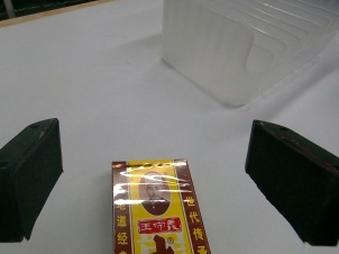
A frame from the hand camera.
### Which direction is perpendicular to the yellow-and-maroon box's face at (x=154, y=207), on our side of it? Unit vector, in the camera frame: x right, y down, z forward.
[0.13, -0.70, -0.71]

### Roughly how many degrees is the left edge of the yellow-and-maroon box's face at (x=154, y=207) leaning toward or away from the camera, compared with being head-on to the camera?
6° toward

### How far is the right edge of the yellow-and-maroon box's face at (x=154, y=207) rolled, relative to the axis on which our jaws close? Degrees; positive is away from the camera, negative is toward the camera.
1

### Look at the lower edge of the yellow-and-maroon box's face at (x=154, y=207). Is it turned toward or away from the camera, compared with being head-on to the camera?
toward

